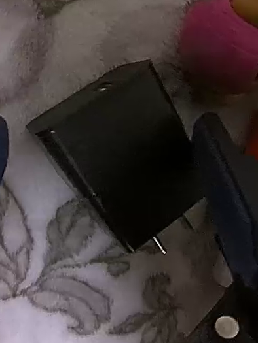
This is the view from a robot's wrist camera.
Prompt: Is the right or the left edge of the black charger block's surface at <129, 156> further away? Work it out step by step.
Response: Normal (right, down, forward): (0.35, 0.28, -0.89)
Result: the right edge

